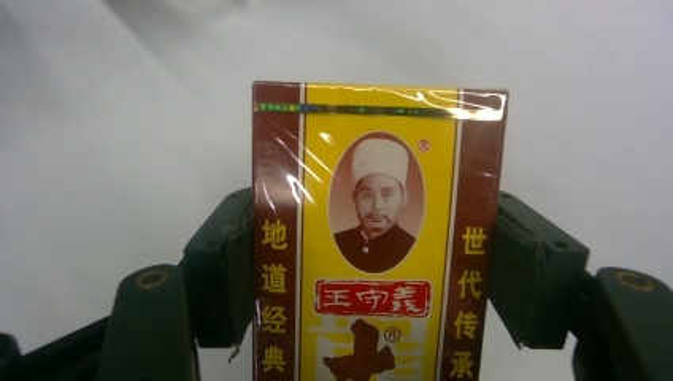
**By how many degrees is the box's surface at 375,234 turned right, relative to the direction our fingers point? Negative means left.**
-1

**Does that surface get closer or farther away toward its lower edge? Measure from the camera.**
Farther away.

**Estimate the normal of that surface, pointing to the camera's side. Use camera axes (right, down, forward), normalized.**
x=0.00, y=0.12, z=-0.99

